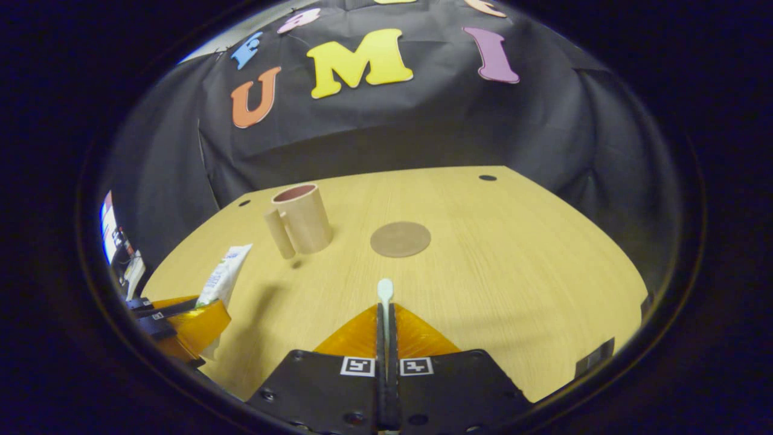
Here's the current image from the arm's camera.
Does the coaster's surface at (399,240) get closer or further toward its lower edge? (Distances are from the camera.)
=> Closer.
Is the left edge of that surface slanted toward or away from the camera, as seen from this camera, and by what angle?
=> Away by 7 degrees.
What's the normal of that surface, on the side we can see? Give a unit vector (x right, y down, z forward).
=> x=-0.12, y=-0.84, z=-0.52
